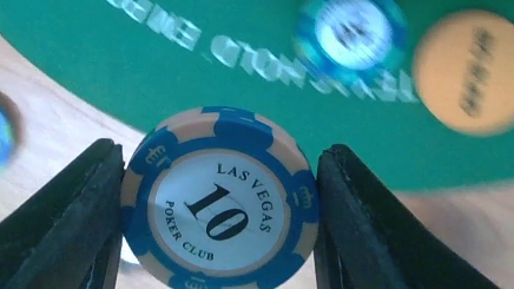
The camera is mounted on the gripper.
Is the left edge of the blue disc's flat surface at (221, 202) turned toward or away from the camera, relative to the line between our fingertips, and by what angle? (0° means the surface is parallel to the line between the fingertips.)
Away by 2 degrees
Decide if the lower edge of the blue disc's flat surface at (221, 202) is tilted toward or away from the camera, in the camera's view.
Away
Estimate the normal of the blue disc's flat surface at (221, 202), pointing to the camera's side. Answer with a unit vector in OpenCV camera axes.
[0.02, 0.43, -0.90]
